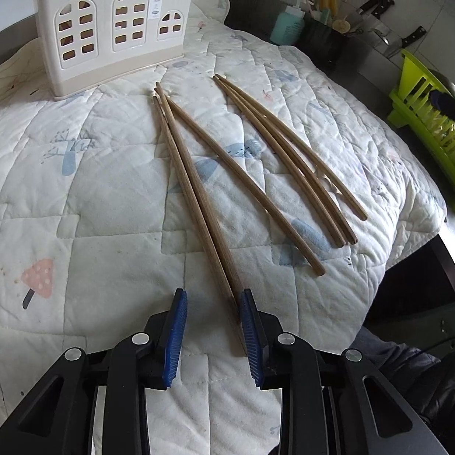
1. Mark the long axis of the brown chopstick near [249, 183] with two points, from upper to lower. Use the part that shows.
[166, 100] and [323, 274]
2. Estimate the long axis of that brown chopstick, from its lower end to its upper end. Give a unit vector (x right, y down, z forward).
(-0.61, -0.77, 0.20)
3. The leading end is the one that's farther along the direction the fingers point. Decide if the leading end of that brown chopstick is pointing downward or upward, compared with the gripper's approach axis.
upward
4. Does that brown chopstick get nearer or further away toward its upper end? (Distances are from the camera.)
further away
